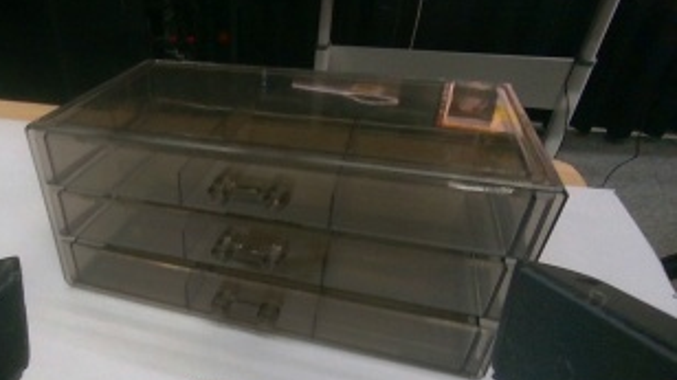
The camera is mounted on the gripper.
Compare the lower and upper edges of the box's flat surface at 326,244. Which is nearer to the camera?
upper
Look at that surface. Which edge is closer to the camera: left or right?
right
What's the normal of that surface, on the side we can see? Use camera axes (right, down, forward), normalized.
x=-0.12, y=0.43, z=-0.89
